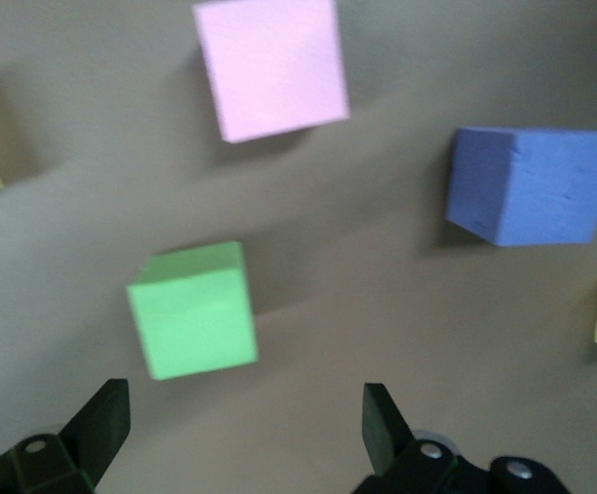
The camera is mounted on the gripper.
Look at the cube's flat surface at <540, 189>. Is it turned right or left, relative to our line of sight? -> right
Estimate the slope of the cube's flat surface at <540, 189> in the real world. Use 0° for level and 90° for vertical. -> 1°
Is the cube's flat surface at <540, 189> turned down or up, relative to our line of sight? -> down
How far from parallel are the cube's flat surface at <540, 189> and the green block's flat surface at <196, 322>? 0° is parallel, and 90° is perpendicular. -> 2°
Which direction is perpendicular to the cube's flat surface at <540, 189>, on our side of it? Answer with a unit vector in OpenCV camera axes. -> x=0.14, y=0.29, z=-0.95
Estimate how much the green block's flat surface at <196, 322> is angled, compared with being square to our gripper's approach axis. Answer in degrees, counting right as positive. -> 6
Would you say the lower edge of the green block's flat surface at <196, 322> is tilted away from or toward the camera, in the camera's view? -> away from the camera
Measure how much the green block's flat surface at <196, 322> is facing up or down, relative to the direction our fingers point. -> 12° down
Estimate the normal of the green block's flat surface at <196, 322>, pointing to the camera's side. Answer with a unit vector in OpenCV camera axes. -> x=0.17, y=0.28, z=-0.94
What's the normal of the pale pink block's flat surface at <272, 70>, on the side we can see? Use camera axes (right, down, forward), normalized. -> x=0.16, y=0.31, z=-0.94
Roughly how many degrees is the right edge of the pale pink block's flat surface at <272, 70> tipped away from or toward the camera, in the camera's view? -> 6° away from the camera
